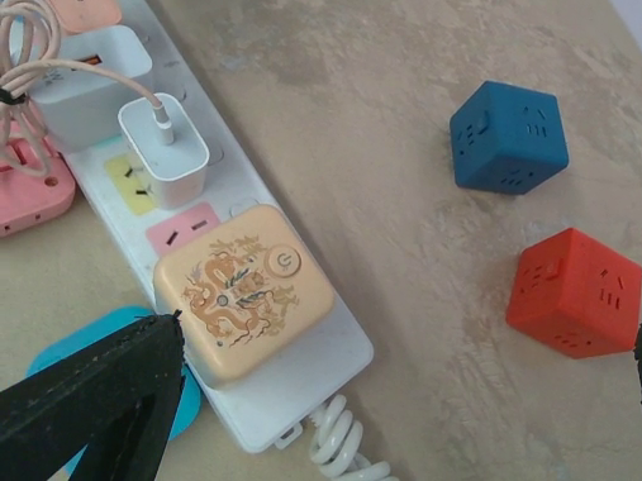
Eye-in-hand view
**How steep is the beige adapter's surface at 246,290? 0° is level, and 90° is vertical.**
9°

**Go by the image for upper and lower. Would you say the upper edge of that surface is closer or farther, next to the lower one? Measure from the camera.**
farther

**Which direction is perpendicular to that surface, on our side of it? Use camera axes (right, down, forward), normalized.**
(0.09, -0.33, -0.94)

